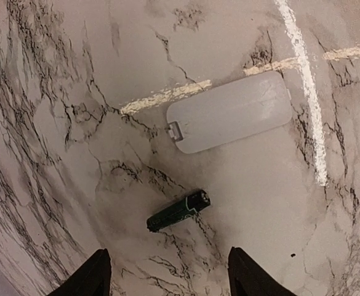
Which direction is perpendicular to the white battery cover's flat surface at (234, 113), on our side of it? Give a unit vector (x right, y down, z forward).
(-0.11, 0.28, -0.95)

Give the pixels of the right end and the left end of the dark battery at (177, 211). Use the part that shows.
(208, 195) and (146, 226)

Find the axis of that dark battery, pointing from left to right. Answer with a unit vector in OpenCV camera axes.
(0.78, -0.54, -0.33)

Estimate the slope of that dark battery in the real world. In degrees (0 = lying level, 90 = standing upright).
1°.

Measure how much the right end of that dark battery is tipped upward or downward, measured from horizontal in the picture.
Up by 27°.

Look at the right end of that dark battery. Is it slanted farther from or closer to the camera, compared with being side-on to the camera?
Closer.

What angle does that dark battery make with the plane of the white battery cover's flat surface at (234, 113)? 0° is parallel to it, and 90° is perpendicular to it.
4°.

